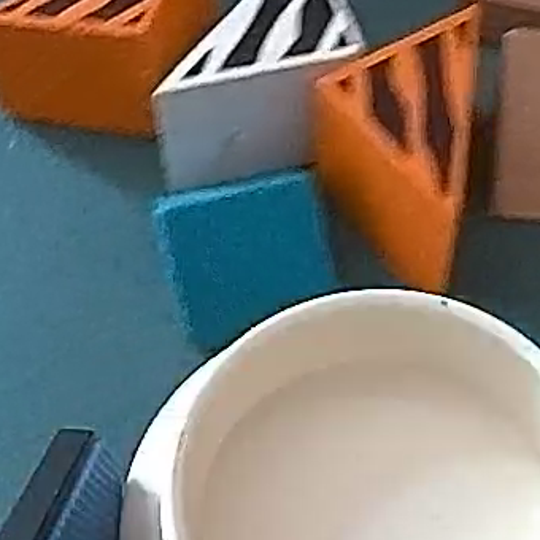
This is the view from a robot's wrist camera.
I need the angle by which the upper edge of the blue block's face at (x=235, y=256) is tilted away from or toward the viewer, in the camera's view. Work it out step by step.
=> Normal (right, down, forward): (0.12, 0.13, -0.98)
Result: 7° toward.
